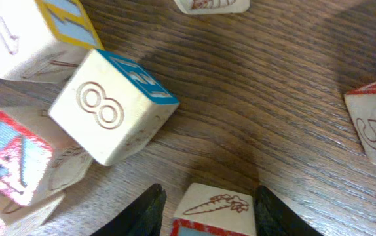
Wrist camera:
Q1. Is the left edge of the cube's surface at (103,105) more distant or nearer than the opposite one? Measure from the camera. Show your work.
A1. Normal (right, down, forward): [-0.22, 0.09, -0.97]
Result: more distant

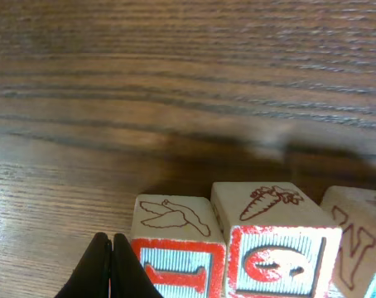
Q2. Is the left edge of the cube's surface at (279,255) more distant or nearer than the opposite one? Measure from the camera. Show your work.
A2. Normal (right, down, forward): [0.15, 0.22, -0.96]
Result: nearer

